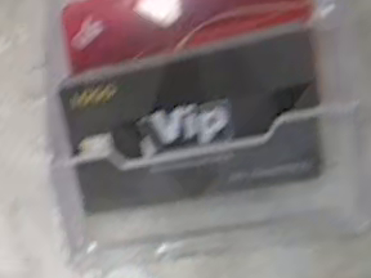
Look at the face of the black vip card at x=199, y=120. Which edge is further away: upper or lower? Lower.
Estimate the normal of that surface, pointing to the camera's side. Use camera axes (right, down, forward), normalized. [-0.01, 0.42, -0.91]
